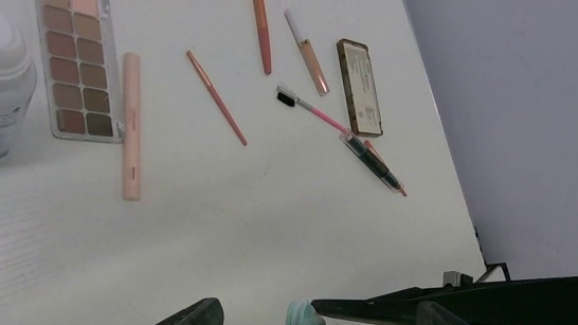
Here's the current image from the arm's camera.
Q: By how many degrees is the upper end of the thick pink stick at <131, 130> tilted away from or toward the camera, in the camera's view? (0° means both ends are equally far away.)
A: away from the camera by 22 degrees
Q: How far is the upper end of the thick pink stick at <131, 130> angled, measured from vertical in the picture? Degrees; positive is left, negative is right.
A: 1
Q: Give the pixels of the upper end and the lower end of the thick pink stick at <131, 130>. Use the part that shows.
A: <131, 53> and <132, 200>
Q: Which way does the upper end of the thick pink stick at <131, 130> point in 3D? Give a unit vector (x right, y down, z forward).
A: x=-0.03, y=-0.95, z=0.31
